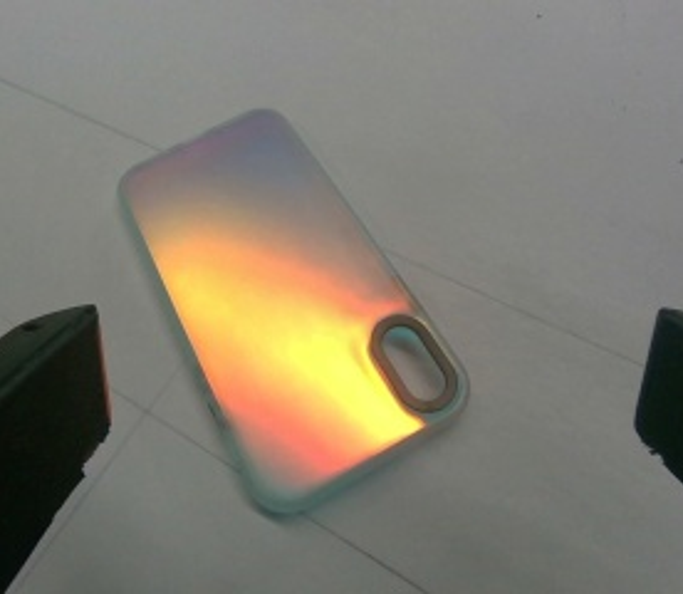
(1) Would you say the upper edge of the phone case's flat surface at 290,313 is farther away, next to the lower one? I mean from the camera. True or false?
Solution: true
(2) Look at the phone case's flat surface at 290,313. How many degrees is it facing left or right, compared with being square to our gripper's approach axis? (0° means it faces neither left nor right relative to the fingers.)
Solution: left by 6 degrees
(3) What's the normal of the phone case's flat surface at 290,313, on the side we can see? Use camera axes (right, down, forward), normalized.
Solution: [-0.04, -0.46, -0.89]
